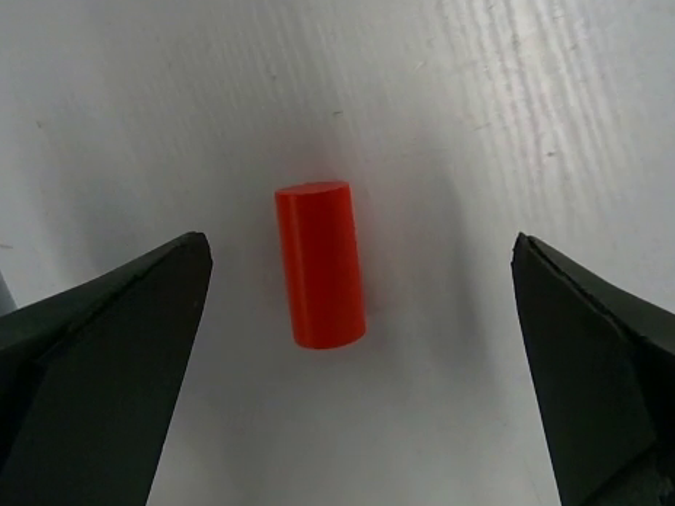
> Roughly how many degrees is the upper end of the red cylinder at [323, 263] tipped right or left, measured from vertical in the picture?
7 degrees left
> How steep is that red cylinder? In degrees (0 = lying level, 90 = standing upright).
1 degree
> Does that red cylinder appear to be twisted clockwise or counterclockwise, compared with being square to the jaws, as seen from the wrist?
counterclockwise
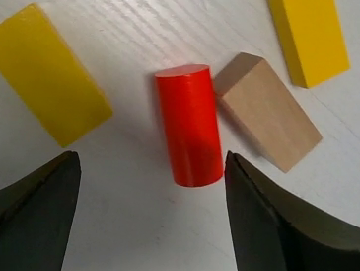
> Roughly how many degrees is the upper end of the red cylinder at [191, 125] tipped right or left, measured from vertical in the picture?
7 degrees left
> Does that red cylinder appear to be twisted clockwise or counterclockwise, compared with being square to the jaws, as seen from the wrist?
counterclockwise
